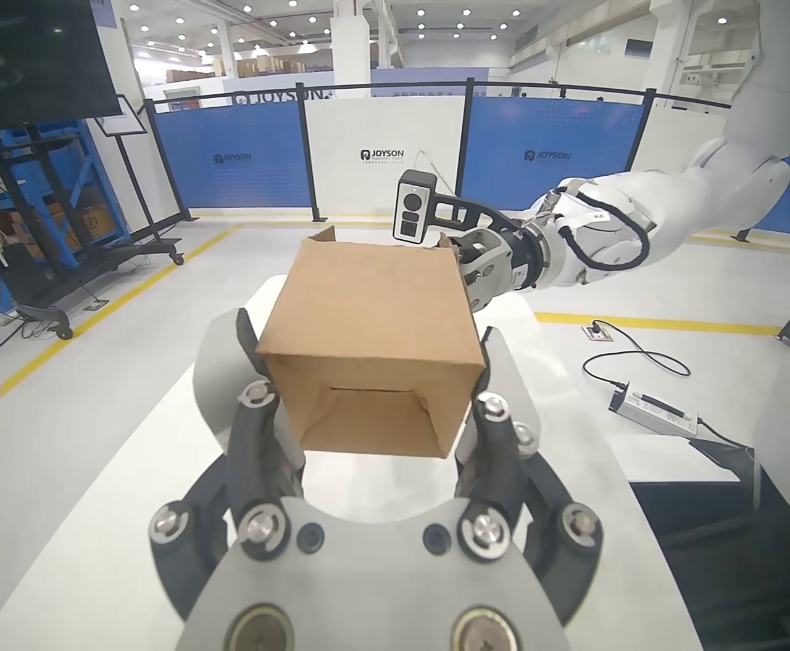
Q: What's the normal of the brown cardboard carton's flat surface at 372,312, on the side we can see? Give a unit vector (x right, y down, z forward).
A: [0.05, -0.69, -0.72]
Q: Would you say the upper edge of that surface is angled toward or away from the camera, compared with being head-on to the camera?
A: Away from the camera.
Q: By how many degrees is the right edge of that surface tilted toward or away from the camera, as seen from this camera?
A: 0°.
